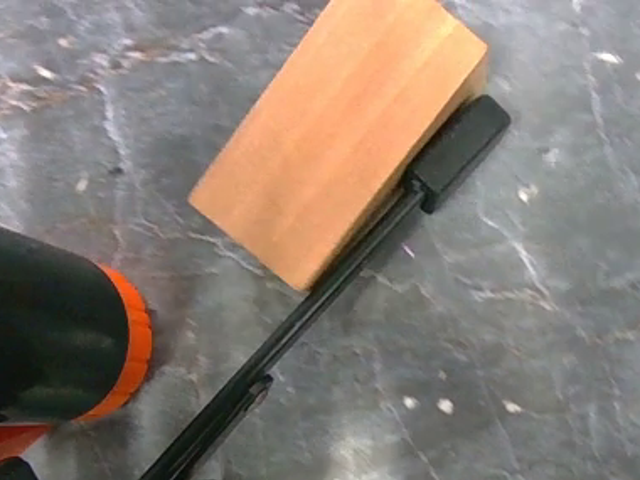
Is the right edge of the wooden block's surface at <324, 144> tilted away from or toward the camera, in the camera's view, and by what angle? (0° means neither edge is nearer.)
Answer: toward by 12 degrees
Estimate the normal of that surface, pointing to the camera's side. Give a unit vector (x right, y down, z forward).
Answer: (-0.21, -0.04, -0.98)
